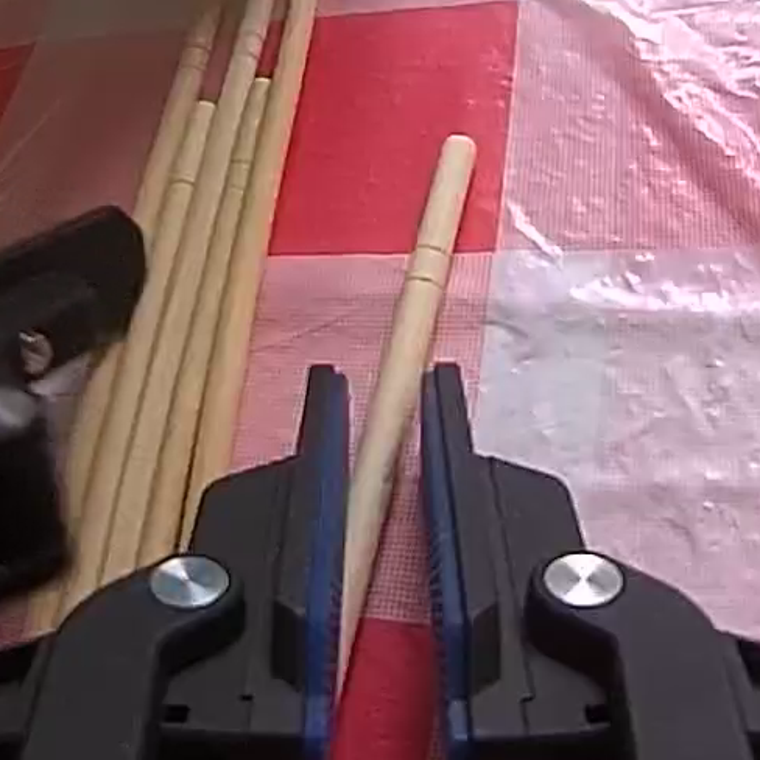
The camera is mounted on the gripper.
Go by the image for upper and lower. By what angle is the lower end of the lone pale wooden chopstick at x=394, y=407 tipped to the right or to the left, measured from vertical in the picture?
left by 13 deg
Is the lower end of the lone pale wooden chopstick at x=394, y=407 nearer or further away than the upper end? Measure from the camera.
nearer
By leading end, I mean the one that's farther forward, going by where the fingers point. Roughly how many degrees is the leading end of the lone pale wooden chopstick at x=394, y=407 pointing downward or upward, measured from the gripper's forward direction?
up by 38 deg
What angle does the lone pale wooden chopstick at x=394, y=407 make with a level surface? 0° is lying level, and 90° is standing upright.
2 deg
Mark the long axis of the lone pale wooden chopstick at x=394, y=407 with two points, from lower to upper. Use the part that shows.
x=328, y=678 and x=456, y=132
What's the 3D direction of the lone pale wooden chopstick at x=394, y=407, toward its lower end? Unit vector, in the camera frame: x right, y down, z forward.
(-0.21, 0.89, -0.40)
